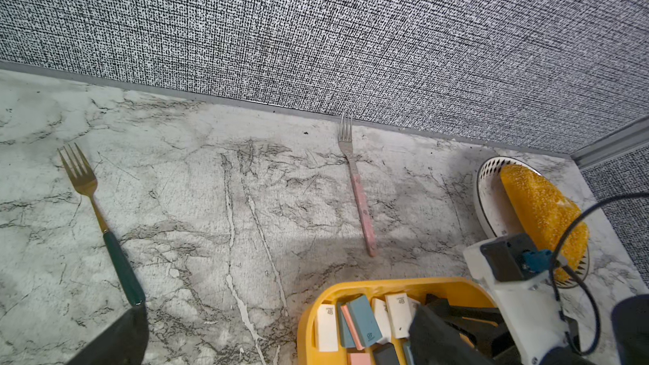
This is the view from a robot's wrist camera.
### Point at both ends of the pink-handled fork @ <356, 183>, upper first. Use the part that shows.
<339, 113> and <374, 256>

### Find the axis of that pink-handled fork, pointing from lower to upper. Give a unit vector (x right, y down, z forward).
(-0.18, -0.90, 0.40)

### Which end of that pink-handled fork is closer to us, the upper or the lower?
Lower

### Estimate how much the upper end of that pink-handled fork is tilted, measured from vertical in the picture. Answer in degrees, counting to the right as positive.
-14

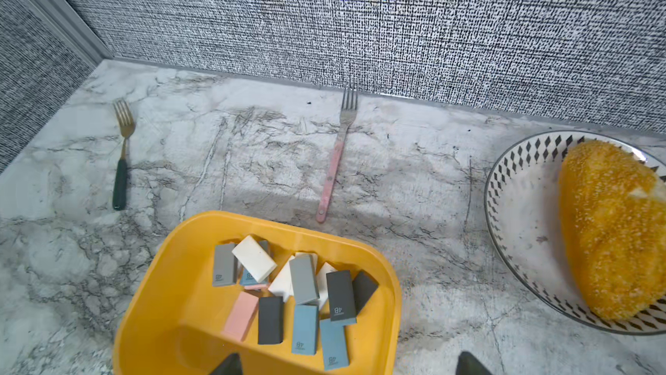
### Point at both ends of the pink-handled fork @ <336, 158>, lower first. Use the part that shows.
<319, 222> and <354, 88>

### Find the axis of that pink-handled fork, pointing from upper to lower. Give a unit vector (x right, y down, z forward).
(-0.23, 0.82, -0.53)

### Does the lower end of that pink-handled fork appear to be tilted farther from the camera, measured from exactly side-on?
No

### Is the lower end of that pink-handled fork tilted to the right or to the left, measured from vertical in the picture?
Left

